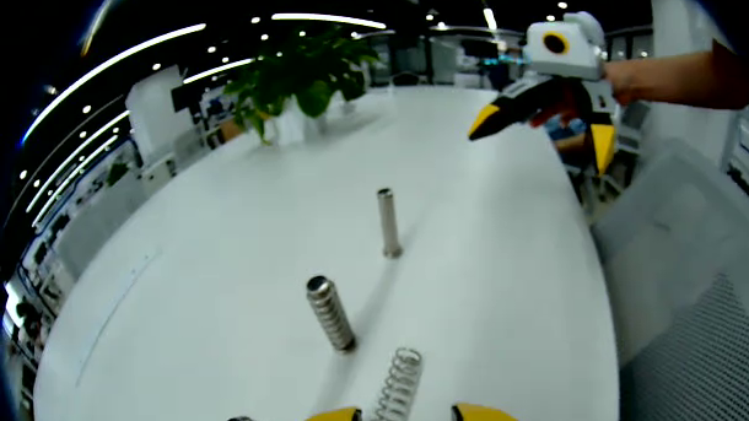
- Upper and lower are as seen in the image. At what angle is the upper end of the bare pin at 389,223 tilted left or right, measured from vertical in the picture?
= left by 7 degrees
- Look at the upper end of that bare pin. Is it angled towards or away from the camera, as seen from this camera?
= towards
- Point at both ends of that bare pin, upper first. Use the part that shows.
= 384,188 and 393,258
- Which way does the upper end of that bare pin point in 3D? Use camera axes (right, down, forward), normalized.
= [-0.13, -0.84, -0.52]
